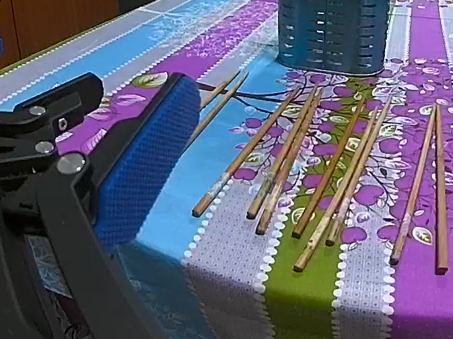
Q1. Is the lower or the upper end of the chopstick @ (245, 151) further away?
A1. upper

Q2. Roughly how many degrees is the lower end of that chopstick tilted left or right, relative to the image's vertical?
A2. left by 39°

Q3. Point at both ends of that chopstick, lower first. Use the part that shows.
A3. (193, 216) and (298, 85)

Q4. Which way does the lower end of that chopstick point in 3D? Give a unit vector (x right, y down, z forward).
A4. x=-0.48, y=0.59, z=-0.65

